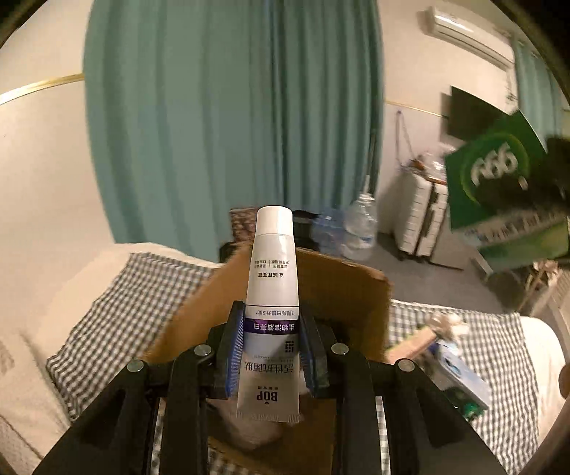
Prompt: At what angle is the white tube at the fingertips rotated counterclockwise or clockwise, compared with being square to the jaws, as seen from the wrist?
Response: 3° clockwise

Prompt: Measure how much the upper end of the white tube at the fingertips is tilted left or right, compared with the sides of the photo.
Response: 2° right

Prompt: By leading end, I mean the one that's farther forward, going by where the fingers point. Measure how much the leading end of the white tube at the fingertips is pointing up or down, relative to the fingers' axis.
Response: 53° up

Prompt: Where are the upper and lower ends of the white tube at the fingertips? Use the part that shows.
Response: (275, 206) and (267, 421)

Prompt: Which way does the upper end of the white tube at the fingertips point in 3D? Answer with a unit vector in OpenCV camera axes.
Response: [0.01, -0.91, 0.42]

